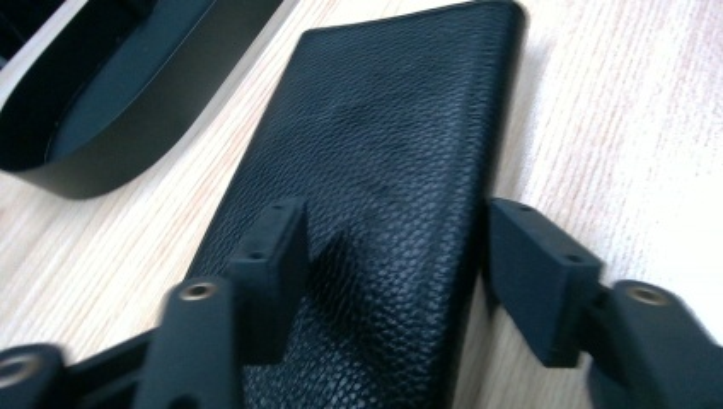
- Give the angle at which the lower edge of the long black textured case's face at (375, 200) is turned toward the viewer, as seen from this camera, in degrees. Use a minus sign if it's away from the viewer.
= 28
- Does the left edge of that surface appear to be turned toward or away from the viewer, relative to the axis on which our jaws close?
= away
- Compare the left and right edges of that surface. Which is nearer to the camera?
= right
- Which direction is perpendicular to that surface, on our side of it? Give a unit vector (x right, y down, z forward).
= x=-0.41, y=-0.42, z=-0.81
